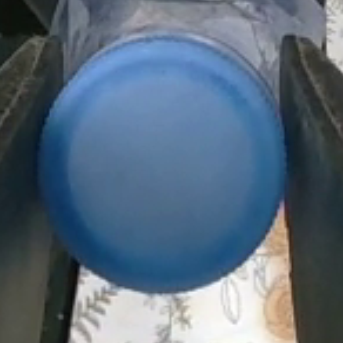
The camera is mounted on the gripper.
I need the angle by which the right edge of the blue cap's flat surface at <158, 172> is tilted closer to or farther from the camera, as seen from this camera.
2° closer
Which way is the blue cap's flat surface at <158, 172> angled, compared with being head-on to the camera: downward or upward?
down
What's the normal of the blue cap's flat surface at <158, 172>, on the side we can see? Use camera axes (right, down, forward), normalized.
x=-0.03, y=0.19, z=-0.98
